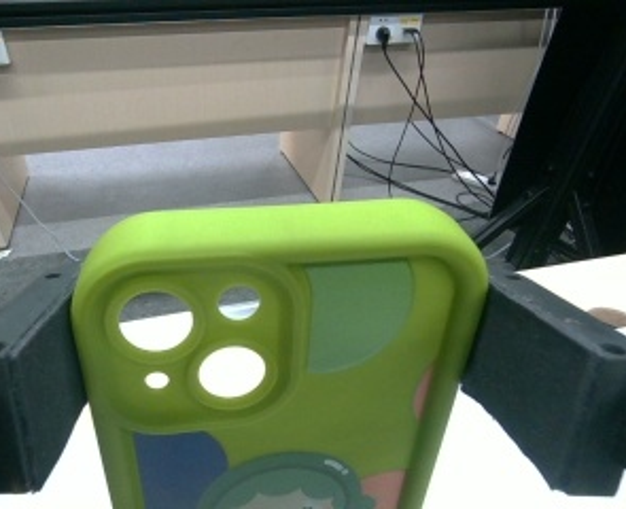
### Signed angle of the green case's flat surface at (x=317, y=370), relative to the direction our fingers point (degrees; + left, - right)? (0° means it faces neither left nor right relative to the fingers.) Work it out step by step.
Normal (right, down, forward): [0.23, 0.39, -0.89]
Fingers: [-0.16, -0.30, 0.94]
Result: -4

